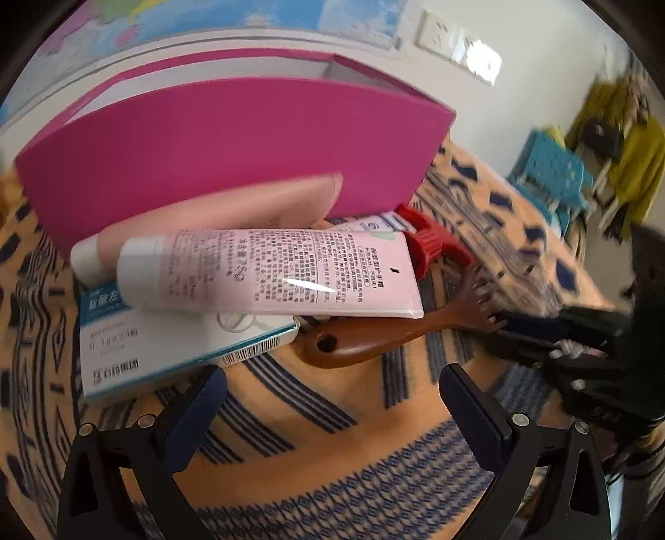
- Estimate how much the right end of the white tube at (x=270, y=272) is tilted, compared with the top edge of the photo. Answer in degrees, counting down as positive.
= 1
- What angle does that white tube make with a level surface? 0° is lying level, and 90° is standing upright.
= 5°
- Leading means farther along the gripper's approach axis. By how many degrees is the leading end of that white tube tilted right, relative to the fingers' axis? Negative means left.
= 72
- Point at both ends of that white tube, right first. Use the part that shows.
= (x=425, y=277) and (x=117, y=272)
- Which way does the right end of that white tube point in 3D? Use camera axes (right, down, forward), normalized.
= x=0.94, y=0.03, z=0.33
